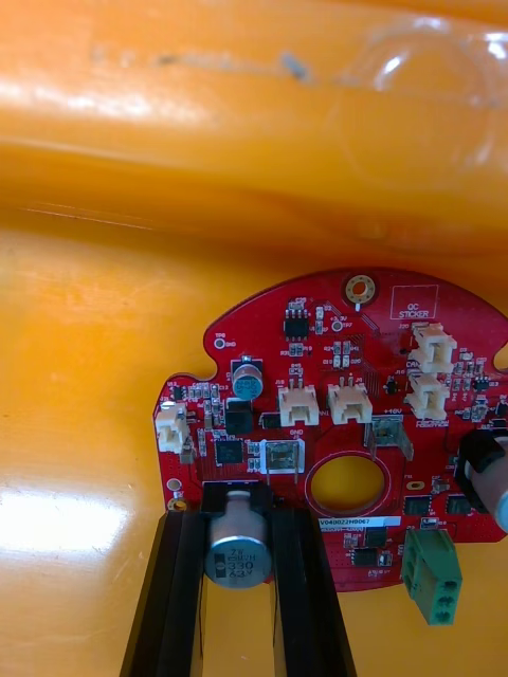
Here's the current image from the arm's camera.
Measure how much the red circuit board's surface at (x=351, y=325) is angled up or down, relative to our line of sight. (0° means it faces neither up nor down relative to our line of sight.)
down by 19 deg
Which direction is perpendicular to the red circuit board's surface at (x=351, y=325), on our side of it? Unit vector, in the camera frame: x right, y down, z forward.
(0.00, 0.35, -0.94)
